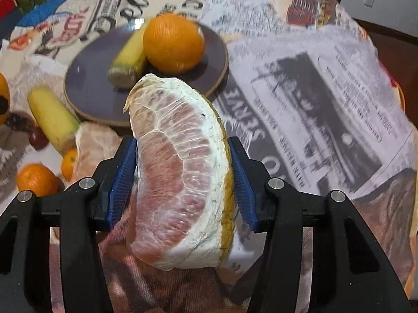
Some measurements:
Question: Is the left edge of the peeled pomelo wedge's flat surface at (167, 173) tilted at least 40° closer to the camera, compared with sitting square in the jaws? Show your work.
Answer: Normal (right, down, forward): x=-0.19, y=-0.34, z=-0.92
Line between the fingertips: x=0.99, y=-0.02, z=0.14
Result: no

